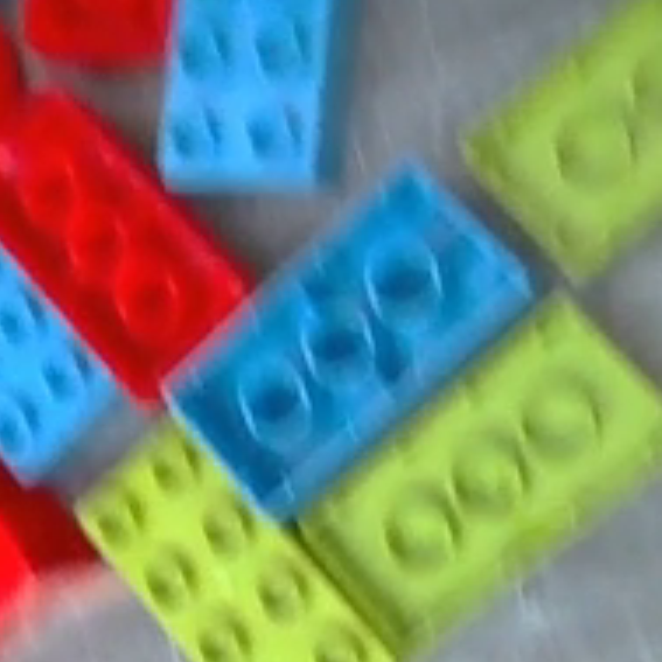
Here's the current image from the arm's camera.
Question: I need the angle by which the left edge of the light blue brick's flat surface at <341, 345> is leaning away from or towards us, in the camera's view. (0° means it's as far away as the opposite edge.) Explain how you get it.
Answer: Normal (right, down, forward): [-0.23, -0.01, -0.97]
Result: Away by 13 degrees

